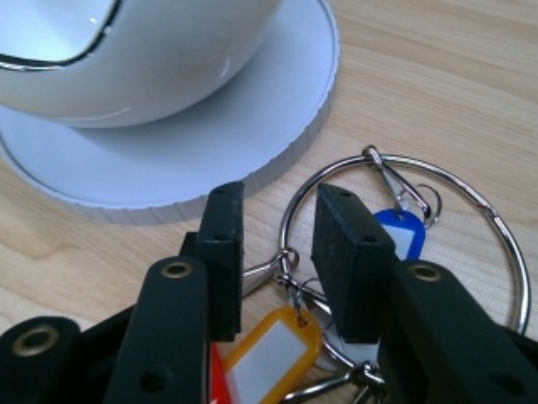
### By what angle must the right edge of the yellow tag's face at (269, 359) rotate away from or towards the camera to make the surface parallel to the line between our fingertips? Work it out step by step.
Normal (right, down, forward): [-0.26, -0.51, -0.82]
Line between the fingertips: [1.00, 0.01, 0.06]
Result: Turn it away from the camera by 18°.

